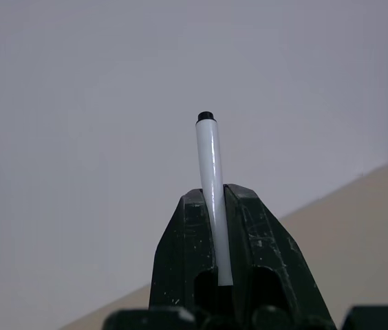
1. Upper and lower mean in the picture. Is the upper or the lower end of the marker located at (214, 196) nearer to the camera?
the lower end
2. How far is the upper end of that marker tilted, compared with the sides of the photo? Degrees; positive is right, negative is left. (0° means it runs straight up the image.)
-7
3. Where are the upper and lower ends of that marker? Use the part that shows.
(203, 111) and (226, 286)
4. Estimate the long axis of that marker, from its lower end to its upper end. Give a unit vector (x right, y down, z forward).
[-0.08, -0.87, 0.49]
